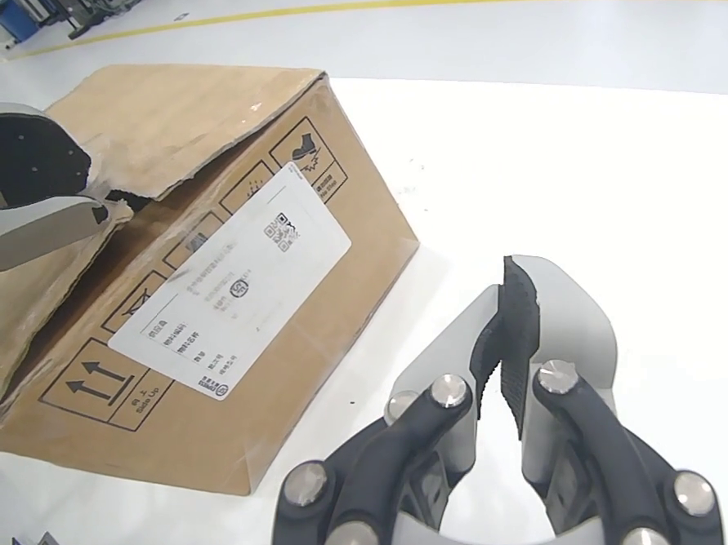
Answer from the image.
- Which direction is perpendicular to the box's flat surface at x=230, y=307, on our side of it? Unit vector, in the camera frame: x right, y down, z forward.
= [0.69, 0.28, -0.67]
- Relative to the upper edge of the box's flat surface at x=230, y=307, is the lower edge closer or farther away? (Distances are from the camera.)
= Farther away.
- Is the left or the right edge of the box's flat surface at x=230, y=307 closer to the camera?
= The left edge.
